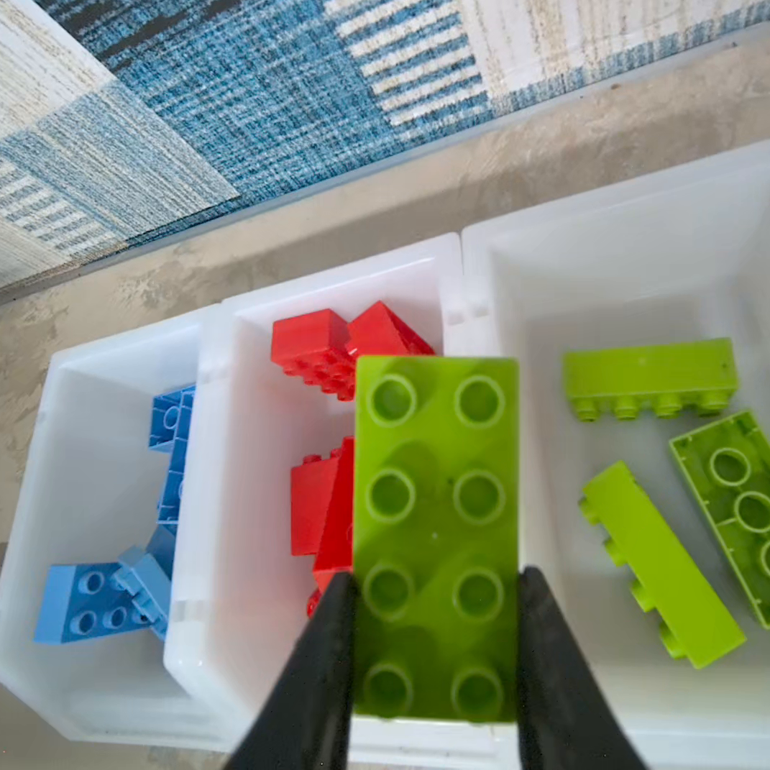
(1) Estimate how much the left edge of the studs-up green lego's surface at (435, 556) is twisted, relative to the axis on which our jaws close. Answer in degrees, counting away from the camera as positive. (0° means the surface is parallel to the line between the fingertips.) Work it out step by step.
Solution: Normal (right, down, forward): x=-0.16, y=-0.09, z=-0.98
Line between the fingertips: x=1.00, y=0.00, z=-0.09
Result: 4
